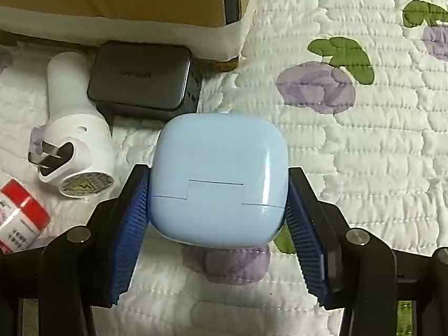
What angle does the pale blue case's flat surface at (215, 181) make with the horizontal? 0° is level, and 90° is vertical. 7 degrees
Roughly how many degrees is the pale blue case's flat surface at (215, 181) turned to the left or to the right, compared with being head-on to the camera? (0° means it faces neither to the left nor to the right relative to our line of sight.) left by 5 degrees
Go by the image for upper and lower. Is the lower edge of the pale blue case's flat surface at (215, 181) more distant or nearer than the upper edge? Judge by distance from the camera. nearer
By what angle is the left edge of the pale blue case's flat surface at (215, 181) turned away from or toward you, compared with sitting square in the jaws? away by 5 degrees
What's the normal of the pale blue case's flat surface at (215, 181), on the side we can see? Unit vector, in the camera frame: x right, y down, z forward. [-0.06, -0.27, -0.96]
